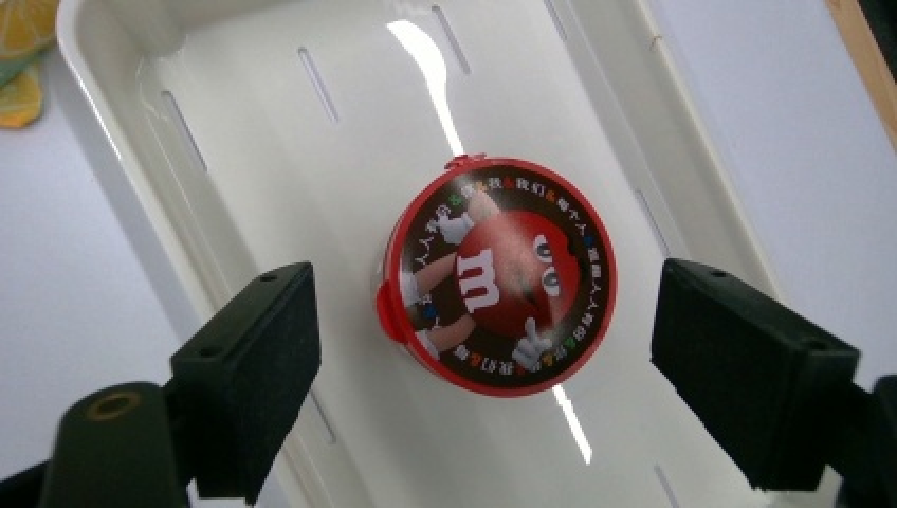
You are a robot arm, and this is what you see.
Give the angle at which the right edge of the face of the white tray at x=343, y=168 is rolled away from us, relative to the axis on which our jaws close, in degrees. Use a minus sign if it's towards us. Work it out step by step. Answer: Normal (right, down, forward): (0.24, -0.10, -0.96)
Line between the fingertips: (1.00, 0.01, 0.01)
Result: 14
